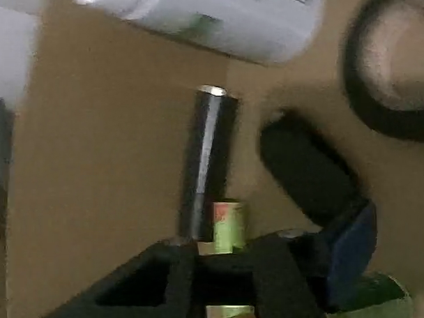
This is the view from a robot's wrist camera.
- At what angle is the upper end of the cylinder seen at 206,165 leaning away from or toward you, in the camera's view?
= toward by 6 degrees
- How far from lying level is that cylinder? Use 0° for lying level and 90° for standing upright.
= 4 degrees
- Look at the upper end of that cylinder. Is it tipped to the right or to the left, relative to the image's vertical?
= right
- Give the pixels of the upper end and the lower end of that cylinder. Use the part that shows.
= 221,88 and 194,242
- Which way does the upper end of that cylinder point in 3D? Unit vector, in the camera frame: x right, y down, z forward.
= (0.20, -0.97, -0.10)
